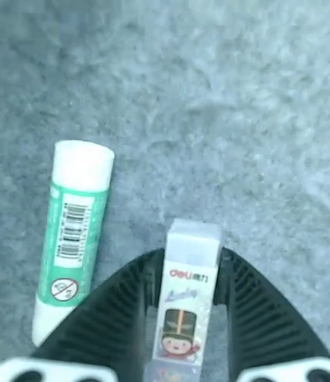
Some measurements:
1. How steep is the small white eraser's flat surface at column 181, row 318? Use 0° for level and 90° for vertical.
7°
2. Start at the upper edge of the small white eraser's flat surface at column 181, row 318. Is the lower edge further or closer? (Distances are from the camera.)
Further
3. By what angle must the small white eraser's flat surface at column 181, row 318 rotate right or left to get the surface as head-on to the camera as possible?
Turn it right by 7°
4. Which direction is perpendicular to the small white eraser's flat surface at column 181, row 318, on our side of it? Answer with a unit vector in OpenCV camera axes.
x=-0.16, y=0.16, z=-0.97
